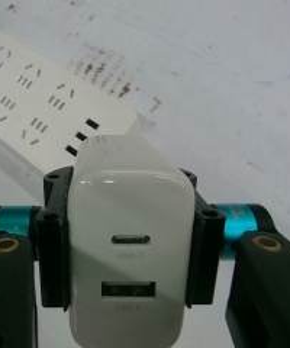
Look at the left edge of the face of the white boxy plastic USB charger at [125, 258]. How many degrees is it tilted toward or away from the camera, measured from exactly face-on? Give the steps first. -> Normal (right, down, forward): [0.17, 0.25, -0.95]
Result: toward by 7 deg
